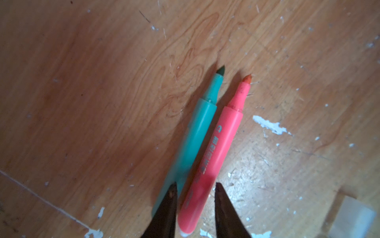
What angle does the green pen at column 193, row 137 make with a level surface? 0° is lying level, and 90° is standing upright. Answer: 0 deg
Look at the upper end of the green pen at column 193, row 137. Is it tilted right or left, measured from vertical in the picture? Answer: right
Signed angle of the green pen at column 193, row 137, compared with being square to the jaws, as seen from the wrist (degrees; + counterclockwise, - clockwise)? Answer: -27
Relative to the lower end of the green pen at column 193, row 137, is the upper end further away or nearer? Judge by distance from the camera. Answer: nearer
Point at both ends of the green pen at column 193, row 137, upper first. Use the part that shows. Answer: column 225, row 67 and column 156, row 219
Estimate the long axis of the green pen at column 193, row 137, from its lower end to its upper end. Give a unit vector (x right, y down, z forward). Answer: [0.43, -0.89, -0.13]
